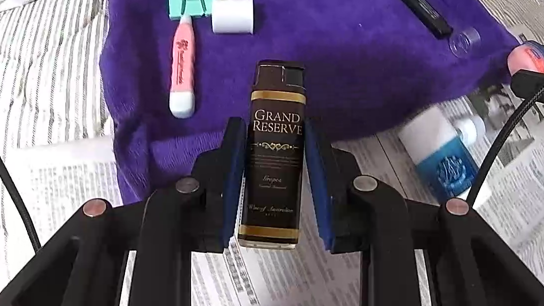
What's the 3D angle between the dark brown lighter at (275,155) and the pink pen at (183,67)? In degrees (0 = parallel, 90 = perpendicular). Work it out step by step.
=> Ends: upper (279,61); lower (270,248)
Axis, lower to upper (right, down, forward): [0.05, -0.99, 0.13]
Other ends: upper (185,16); lower (182,118)
Other axis, lower to upper: [-0.15, -0.93, 0.32]
Result: 16 deg
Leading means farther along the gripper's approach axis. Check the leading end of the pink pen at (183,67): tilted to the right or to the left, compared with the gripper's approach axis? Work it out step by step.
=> Ends: upper (185,16); lower (182,118)
Axis, lower to upper (right, down, forward): [-0.15, -0.93, 0.32]
Fingers: [0.00, -0.57, 0.82]
Result: to the left
